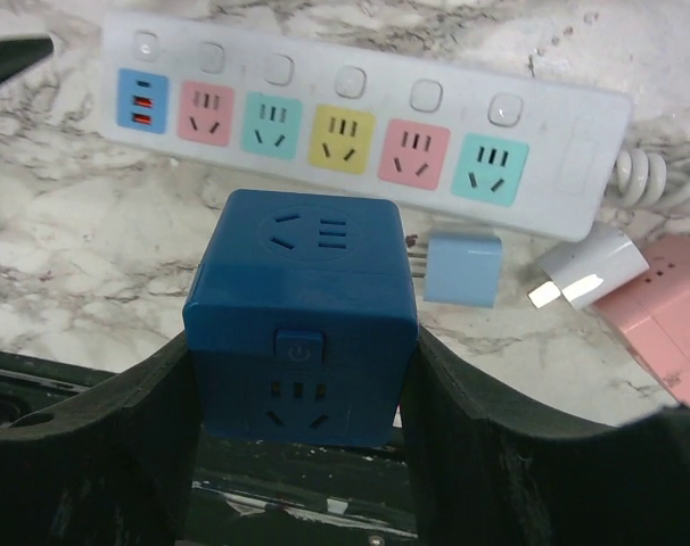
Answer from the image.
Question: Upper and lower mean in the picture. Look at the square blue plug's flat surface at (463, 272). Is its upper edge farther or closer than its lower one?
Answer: closer

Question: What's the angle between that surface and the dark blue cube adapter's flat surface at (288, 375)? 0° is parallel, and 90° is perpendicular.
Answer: 21 degrees

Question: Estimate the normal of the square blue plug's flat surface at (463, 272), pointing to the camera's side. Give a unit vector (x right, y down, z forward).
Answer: x=-0.19, y=0.26, z=-0.95

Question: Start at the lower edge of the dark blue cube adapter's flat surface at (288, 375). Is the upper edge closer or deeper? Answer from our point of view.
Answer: closer

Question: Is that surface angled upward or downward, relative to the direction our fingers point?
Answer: upward

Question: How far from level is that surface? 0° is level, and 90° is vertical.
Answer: 20 degrees

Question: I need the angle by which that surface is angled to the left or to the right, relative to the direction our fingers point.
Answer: 1 degree to the left

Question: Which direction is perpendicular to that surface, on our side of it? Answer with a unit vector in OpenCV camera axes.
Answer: x=0.01, y=0.55, z=-0.84

